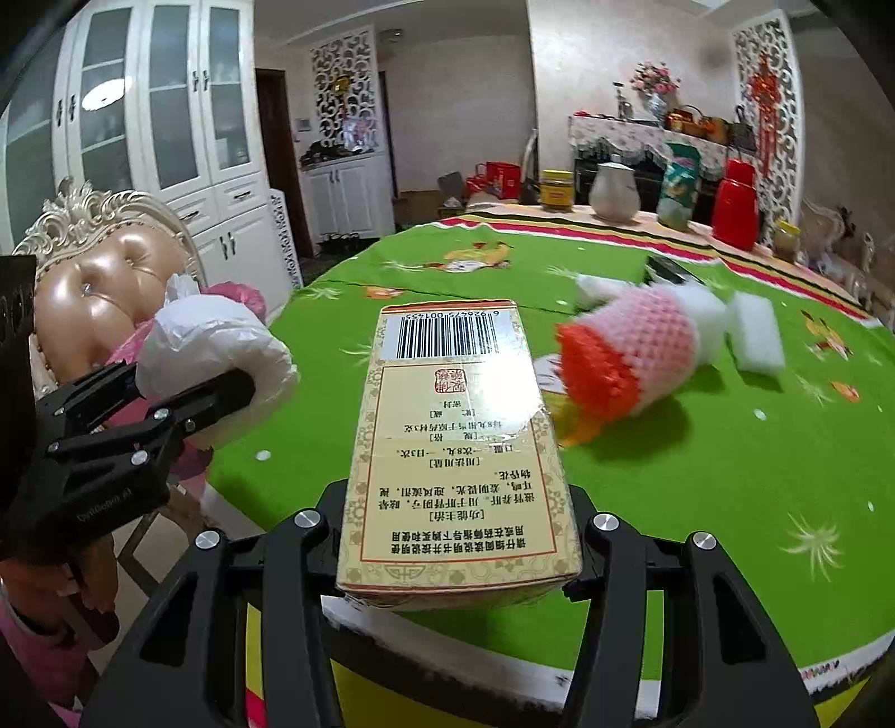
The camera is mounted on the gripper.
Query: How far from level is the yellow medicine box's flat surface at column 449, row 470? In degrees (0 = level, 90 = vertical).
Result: 10 deg
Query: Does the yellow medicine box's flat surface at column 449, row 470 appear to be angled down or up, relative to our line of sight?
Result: up
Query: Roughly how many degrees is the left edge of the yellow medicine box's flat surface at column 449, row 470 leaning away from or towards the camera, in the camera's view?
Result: away from the camera by 3 deg
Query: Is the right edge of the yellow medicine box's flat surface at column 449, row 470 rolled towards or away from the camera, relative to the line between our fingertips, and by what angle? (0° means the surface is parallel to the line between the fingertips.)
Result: towards the camera by 2 deg
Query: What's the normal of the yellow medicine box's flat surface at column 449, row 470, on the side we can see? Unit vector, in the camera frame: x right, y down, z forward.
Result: (-0.04, -0.71, -0.71)
